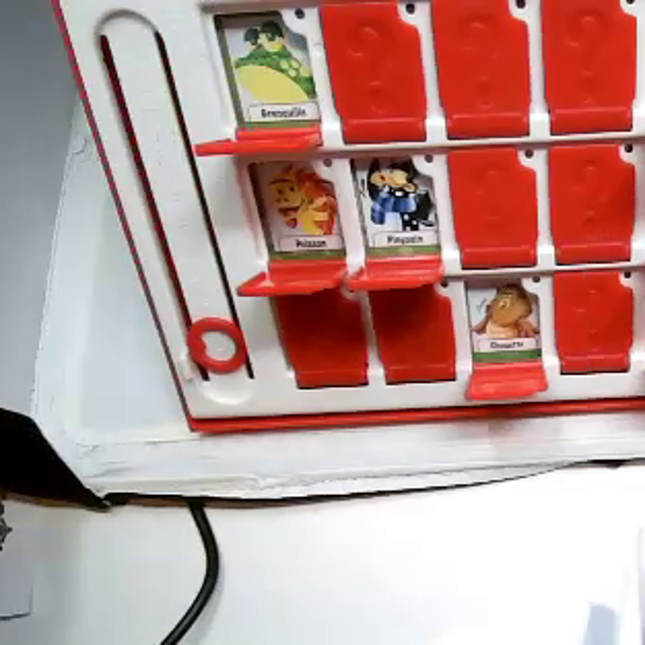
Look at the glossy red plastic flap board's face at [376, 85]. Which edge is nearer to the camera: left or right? right
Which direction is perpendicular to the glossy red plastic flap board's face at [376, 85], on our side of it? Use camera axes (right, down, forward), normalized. (-0.24, 0.30, -0.92)
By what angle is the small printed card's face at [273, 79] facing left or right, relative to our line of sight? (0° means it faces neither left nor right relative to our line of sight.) 18° left
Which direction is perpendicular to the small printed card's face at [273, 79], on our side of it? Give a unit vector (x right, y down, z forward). (-0.27, 0.34, -0.90)
